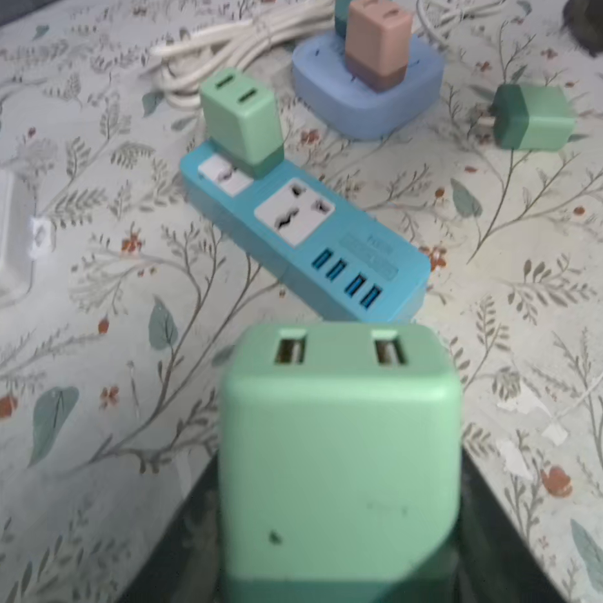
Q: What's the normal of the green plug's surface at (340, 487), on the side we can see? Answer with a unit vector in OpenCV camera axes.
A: (-0.05, 0.19, -0.98)
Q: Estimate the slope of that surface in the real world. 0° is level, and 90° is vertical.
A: 40°
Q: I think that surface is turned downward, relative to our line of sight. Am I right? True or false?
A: True
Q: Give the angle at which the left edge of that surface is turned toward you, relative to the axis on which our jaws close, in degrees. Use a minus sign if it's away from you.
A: 1
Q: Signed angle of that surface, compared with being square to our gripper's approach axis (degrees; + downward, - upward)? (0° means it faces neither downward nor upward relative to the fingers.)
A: -26
